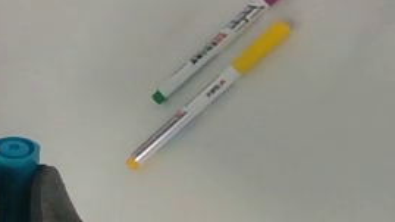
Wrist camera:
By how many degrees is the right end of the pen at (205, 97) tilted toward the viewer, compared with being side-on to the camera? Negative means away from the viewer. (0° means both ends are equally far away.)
7

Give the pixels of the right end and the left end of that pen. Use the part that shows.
(287, 24) and (129, 166)

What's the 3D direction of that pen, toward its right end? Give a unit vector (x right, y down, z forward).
x=0.73, y=-0.67, z=-0.15

